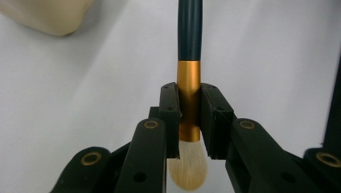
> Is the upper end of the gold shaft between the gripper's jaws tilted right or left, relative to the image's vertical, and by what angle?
Left by 1°.
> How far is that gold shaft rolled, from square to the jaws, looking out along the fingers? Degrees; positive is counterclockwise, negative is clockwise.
3
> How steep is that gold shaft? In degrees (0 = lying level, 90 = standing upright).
21°.
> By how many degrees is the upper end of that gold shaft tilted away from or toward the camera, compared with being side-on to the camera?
Toward by 16°.
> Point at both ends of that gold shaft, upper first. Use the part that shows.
[188, 61] and [190, 141]
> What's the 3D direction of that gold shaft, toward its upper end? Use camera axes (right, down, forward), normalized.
x=-0.05, y=-0.97, z=-0.24
